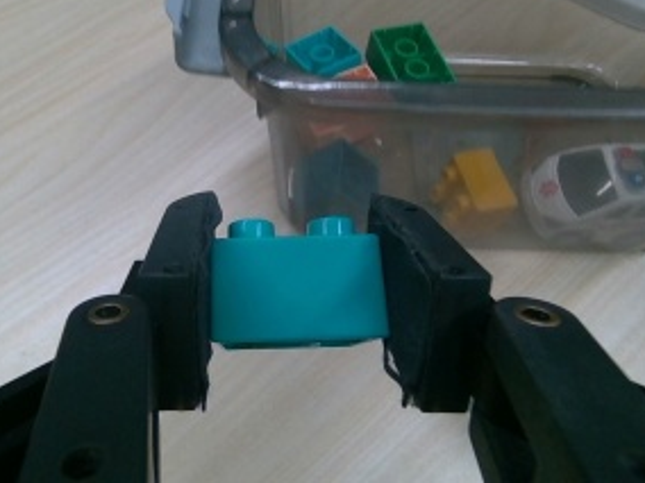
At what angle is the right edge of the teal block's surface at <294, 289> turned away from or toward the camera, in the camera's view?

Away by 6 degrees.

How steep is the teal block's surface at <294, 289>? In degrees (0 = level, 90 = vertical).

12 degrees.

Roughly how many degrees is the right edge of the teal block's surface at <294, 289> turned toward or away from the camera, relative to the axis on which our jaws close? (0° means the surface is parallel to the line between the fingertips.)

Away by 1 degree.

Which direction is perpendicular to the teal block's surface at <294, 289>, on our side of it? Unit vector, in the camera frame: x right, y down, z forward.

(0.16, -0.23, -0.96)

